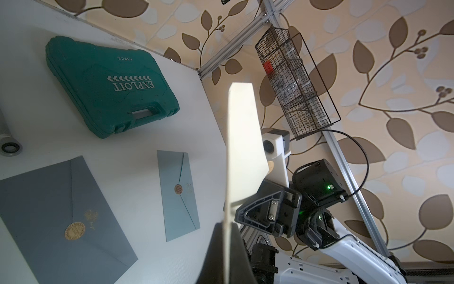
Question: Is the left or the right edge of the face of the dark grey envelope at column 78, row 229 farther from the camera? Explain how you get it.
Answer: Normal (right, down, forward): [0.78, -0.38, -0.49]
Result: right

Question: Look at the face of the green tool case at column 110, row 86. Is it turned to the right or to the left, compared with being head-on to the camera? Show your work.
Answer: Normal (right, down, forward): [0.79, -0.37, -0.49]
Result: right

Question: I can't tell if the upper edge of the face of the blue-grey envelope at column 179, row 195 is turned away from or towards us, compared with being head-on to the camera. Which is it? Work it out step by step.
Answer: Normal (right, down, forward): [0.78, -0.39, -0.49]
Result: away

